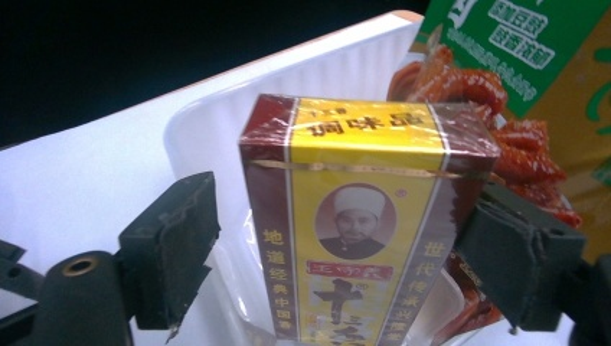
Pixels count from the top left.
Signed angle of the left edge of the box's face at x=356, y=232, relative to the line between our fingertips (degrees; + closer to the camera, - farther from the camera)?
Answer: -6
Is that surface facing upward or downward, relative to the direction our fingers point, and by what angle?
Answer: 23° down
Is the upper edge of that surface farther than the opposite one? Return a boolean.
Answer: false
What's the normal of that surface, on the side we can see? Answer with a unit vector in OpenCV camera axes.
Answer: [-0.11, 0.66, -0.75]
